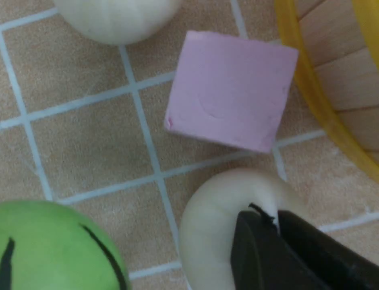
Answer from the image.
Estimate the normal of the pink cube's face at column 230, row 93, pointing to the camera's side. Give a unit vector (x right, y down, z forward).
(0.07, 0.05, -1.00)
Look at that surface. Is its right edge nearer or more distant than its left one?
more distant
